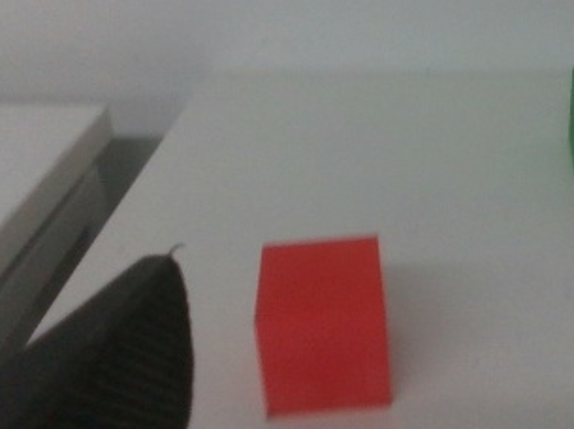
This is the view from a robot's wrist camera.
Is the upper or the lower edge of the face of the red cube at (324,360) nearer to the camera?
Upper

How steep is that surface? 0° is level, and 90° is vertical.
89°

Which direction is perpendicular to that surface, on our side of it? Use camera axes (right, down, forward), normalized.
[0.00, 0.57, -0.82]

